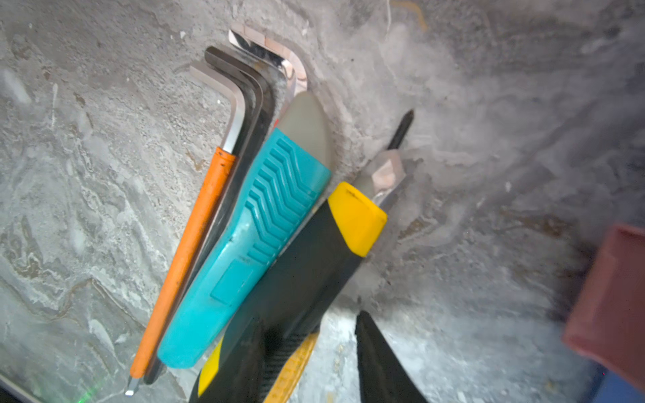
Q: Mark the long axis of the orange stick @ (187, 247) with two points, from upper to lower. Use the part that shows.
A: (228, 151) and (133, 378)
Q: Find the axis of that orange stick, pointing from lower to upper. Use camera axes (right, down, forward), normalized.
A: (0.49, -0.85, -0.20)
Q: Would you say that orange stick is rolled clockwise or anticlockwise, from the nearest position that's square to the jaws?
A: clockwise
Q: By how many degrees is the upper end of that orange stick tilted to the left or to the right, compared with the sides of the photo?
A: 23° to the right
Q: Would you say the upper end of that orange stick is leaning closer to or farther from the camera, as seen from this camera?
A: closer to the camera
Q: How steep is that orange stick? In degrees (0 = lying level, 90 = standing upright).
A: 0°
